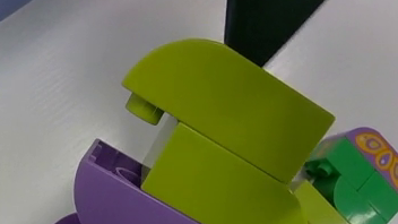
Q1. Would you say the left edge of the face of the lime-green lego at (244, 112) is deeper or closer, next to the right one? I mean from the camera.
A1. Closer

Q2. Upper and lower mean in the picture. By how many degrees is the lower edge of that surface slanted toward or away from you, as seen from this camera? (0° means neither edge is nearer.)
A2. 2° away

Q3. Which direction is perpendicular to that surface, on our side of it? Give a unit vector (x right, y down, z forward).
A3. [0.13, 0.03, -0.99]

